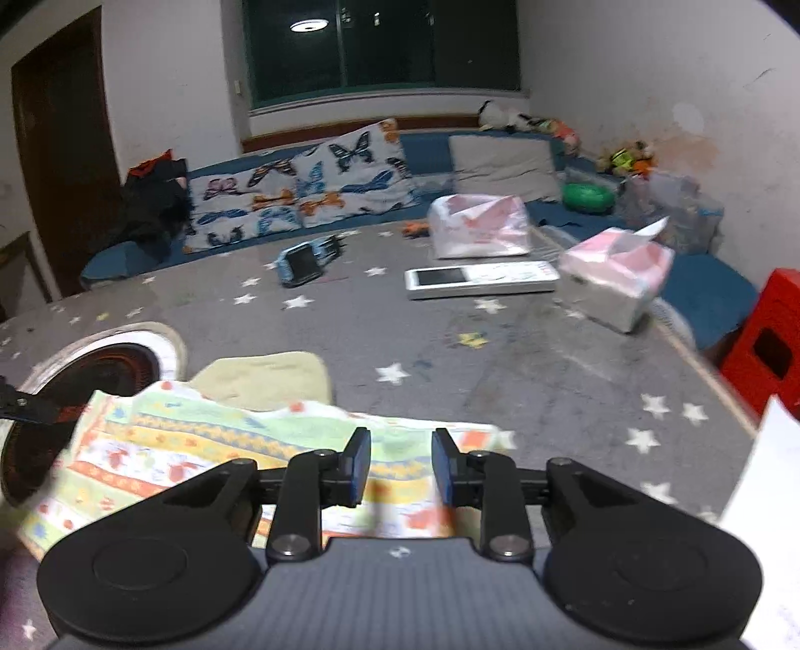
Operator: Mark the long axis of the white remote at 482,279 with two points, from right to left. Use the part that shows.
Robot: 558,275 and 405,285
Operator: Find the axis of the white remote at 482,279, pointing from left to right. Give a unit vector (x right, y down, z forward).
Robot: [1.00, -0.09, 0.00]
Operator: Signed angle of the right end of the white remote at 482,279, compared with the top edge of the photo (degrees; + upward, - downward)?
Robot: 4
